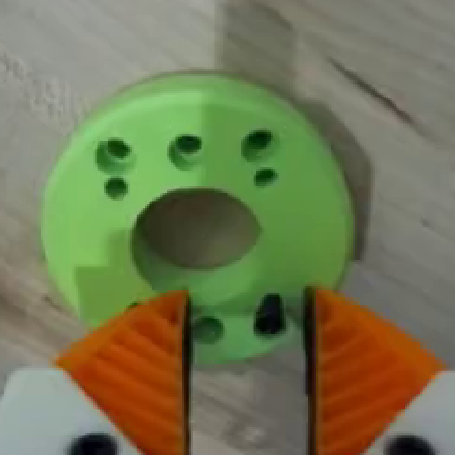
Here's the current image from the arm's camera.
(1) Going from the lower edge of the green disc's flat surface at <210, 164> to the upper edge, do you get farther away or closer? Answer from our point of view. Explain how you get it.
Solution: Normal (right, down, forward): [0.00, 0.46, -0.89]
Result: Closer
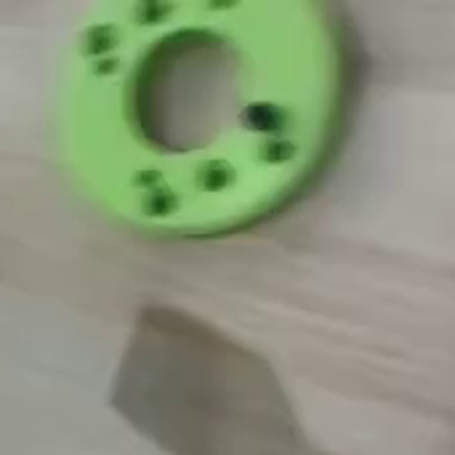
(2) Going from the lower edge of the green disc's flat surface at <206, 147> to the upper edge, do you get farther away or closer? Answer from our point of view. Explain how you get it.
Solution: Normal (right, down, forward): [-0.27, -0.10, -0.96]
Result: Farther away
